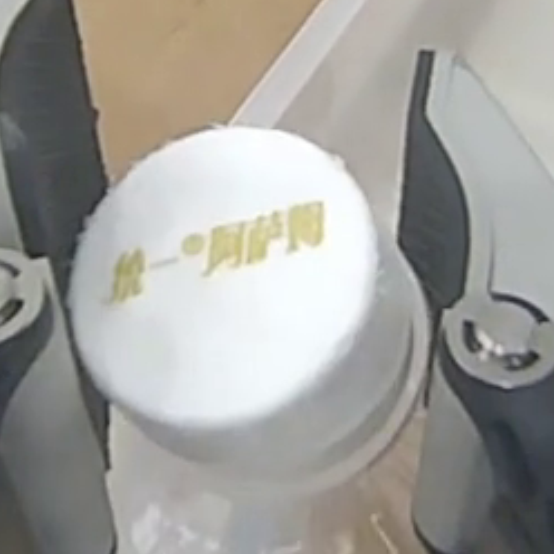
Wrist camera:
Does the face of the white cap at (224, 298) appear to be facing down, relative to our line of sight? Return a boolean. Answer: false
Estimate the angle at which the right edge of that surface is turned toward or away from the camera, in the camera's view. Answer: 14 degrees toward
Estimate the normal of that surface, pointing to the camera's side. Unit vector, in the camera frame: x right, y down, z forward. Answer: (-0.19, -0.33, -0.92)
